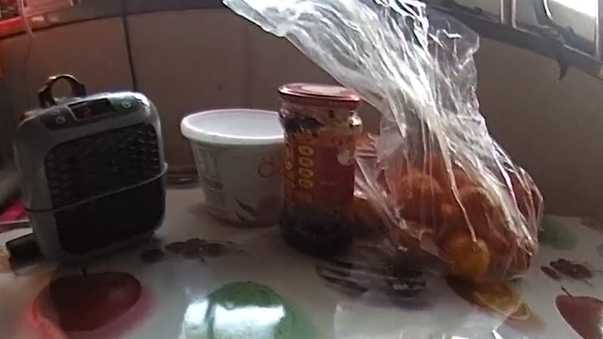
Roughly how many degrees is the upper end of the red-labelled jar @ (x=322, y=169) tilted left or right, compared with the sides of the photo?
Right by 3°.
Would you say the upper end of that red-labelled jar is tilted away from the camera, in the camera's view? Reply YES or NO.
NO
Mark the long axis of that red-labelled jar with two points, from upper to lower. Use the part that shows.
(x=324, y=84) and (x=315, y=255)
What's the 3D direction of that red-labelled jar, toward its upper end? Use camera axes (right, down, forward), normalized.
x=0.07, y=-0.94, z=-0.32
